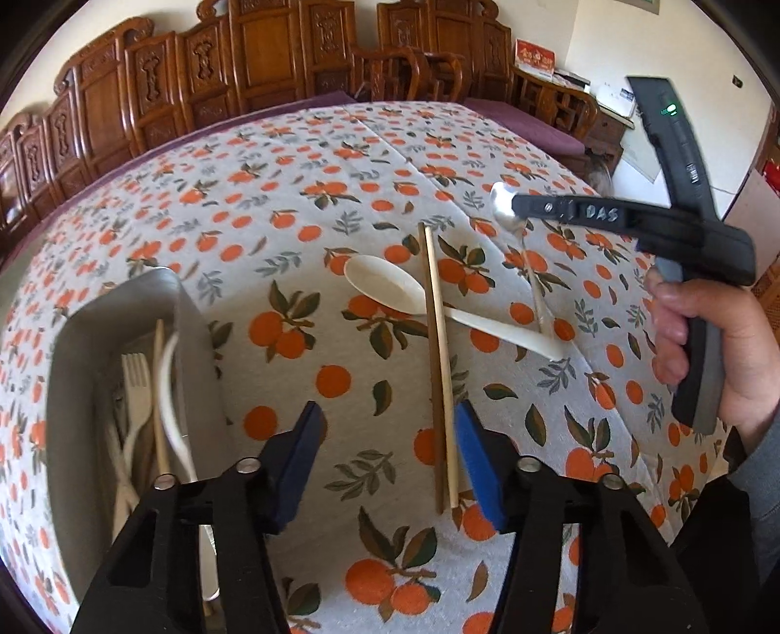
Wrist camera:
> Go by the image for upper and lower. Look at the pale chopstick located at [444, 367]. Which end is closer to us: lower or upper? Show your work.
Ends: lower [454, 508]; upper [427, 226]
Axis, upper to lower (right, down, forward): x=0.01, y=0.84, z=-0.54
Result: Lower.
